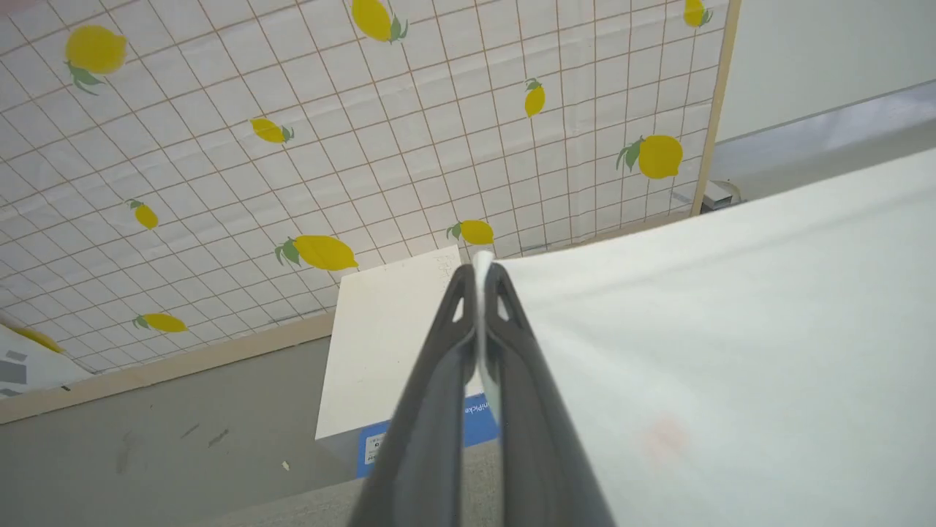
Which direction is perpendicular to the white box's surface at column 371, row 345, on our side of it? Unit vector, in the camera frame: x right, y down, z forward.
(-0.24, -0.70, -0.67)
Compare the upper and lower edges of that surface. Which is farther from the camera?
upper
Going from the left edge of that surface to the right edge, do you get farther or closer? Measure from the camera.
closer
